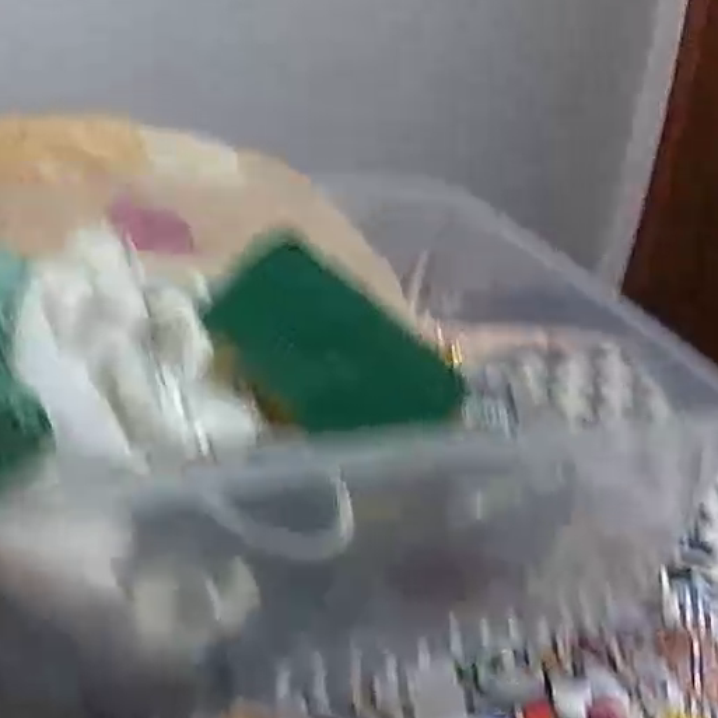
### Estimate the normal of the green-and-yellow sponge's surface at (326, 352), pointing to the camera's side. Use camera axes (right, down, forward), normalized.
x=-0.05, y=-0.33, z=-0.94

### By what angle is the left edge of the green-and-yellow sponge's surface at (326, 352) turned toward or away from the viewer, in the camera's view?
5 deg away.

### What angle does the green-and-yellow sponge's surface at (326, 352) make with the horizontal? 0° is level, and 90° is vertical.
46 deg.

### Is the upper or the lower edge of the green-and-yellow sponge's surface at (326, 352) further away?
Upper.

